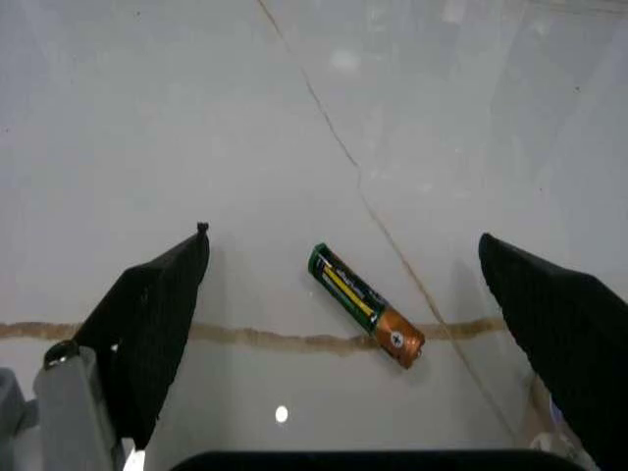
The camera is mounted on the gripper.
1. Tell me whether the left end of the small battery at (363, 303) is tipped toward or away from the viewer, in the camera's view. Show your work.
Ends: left (311, 253); right (418, 357)
Axis, right to left (right, down, forward): x=-0.76, y=-0.53, z=0.38
Result: away from the viewer
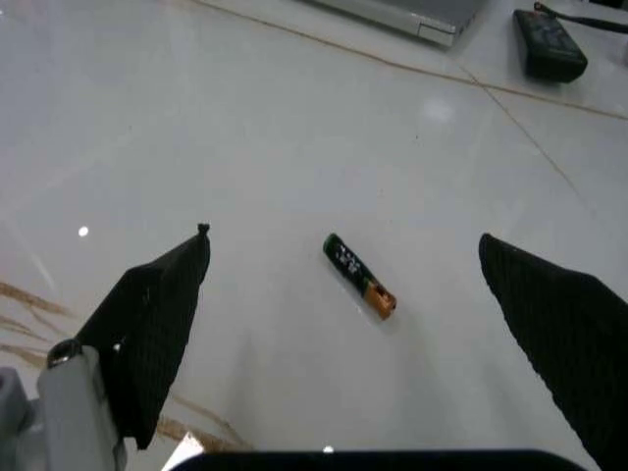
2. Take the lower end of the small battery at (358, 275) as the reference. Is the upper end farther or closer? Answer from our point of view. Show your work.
Ends: upper (326, 239); lower (391, 312)
Axis, lower to upper (right, down, forward): x=-0.68, y=-0.57, z=0.46
Result: farther
